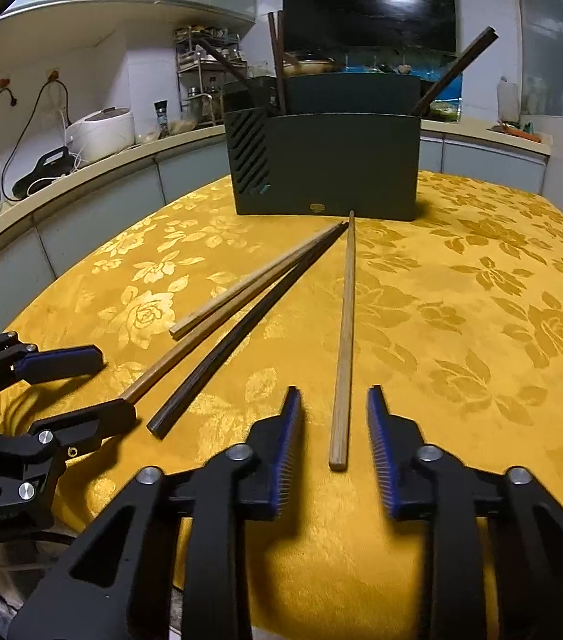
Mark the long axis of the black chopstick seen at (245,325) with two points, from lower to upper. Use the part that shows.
(153,434) and (346,223)
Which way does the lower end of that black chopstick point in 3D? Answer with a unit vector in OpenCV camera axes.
(-0.48, 0.58, -0.66)
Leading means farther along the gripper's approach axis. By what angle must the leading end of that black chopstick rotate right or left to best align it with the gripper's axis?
turn it left by 23°
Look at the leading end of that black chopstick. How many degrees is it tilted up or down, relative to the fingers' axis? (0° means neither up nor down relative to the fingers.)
up by 24°
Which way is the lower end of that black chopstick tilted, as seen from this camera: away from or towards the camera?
towards
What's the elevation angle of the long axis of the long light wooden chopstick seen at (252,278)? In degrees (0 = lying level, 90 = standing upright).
0°
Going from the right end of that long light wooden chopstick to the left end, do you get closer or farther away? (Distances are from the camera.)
closer
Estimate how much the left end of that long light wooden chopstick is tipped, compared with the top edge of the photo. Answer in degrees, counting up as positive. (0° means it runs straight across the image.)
-33
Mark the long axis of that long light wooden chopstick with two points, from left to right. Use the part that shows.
(171,335) and (337,226)
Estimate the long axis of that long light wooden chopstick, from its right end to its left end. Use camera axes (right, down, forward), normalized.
(-0.65, 0.53, -0.54)
